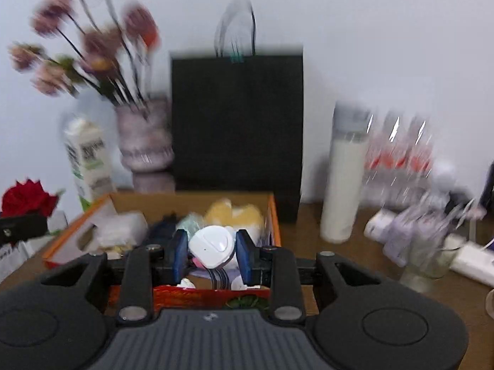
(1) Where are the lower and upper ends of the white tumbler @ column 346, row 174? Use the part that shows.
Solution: column 333, row 243 and column 353, row 104
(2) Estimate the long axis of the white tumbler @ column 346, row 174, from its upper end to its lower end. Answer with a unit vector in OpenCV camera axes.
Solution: x=-0.01, y=0.91, z=0.40
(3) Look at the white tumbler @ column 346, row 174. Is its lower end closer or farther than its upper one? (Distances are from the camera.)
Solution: Farther
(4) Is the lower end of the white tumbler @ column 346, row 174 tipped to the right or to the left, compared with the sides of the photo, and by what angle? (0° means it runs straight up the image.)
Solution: To the left by 8 degrees
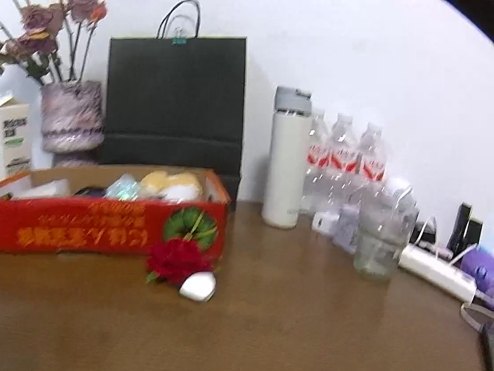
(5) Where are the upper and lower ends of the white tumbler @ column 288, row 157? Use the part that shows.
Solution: column 293, row 88 and column 278, row 227
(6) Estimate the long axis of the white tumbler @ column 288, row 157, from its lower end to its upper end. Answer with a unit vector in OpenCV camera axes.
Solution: x=0.12, y=-0.98, z=-0.16
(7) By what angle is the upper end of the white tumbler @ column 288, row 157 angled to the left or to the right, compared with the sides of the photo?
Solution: To the right by 6 degrees
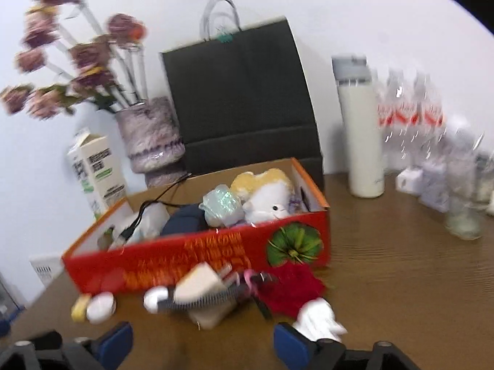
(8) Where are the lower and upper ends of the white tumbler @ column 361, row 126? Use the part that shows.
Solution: column 367, row 197 and column 347, row 56
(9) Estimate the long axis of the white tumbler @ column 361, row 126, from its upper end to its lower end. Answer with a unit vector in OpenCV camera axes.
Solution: x=0.21, y=0.94, z=0.28
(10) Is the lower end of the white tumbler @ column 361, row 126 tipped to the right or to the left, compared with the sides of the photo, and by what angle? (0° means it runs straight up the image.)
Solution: To the right by 8 degrees
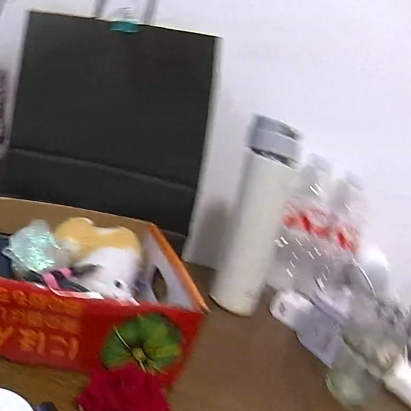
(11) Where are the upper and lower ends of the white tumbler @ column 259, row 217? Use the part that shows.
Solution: column 278, row 121 and column 229, row 311
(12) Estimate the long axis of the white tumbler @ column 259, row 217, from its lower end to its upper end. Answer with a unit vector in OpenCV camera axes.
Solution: x=0.26, y=-0.96, z=-0.11
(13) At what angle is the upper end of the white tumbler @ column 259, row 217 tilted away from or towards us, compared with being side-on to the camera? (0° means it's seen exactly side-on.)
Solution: Towards us by 6 degrees
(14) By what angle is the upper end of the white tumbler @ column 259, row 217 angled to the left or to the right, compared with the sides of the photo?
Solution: To the right by 14 degrees
